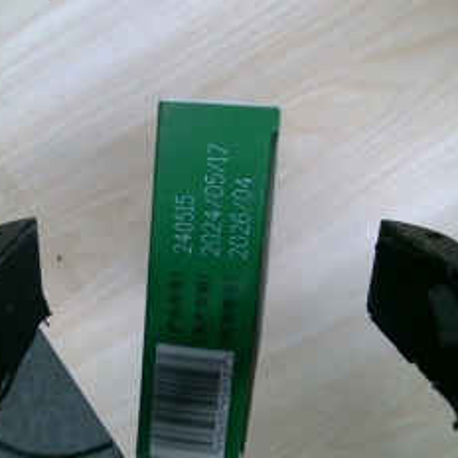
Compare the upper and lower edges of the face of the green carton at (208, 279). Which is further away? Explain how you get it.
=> Normal (right, down, forward): [0.04, 0.16, -0.99]
Result: The lower edge
